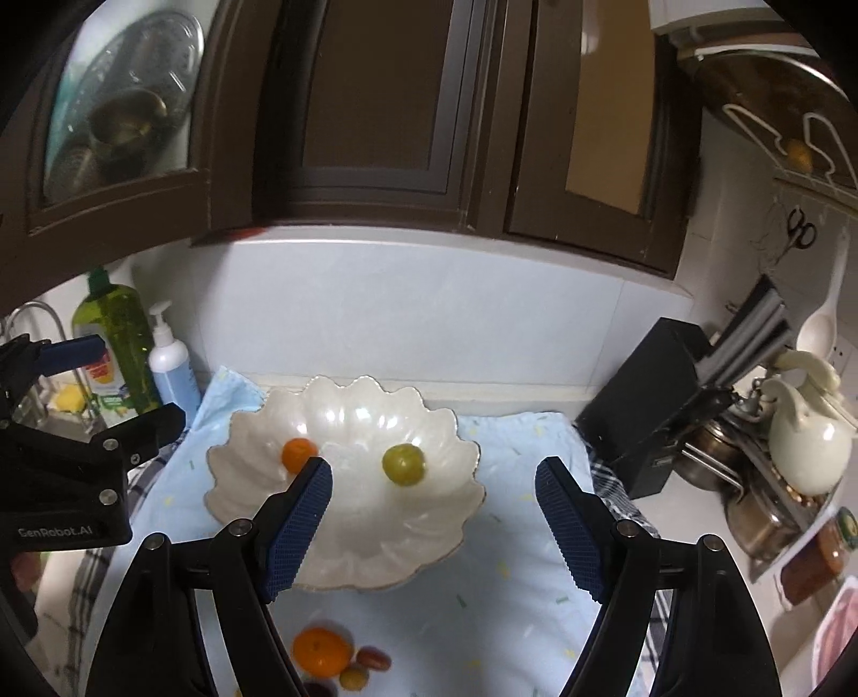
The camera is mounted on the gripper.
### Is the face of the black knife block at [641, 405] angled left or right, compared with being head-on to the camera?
left

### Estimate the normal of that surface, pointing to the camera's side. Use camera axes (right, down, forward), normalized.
(-0.99, -0.02, -0.15)

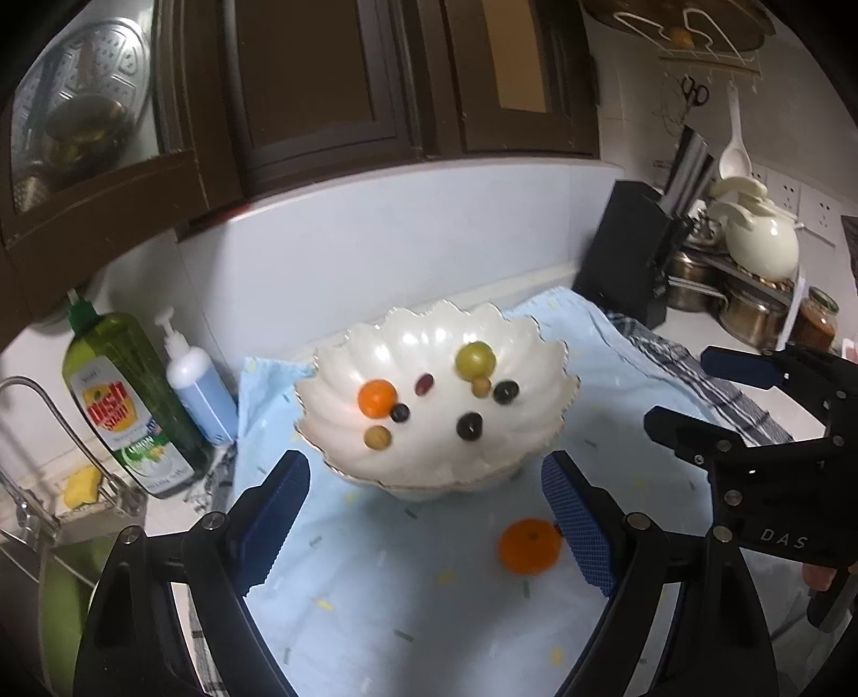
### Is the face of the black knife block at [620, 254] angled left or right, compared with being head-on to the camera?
left

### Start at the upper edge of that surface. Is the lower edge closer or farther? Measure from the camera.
farther

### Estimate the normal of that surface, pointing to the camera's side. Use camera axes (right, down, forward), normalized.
(-0.88, 0.36, -0.32)

